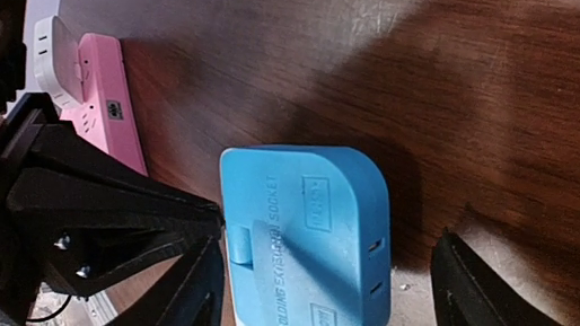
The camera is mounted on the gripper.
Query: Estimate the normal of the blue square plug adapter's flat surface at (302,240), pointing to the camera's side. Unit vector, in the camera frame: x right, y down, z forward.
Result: x=-0.67, y=0.14, z=-0.73
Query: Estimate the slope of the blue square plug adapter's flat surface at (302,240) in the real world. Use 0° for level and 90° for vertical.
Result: 3 degrees
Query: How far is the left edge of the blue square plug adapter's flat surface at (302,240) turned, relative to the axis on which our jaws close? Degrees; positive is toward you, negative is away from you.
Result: -37
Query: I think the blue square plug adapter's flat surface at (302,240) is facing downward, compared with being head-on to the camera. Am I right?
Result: yes
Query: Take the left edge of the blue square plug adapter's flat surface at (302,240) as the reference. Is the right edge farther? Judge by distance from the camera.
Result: no
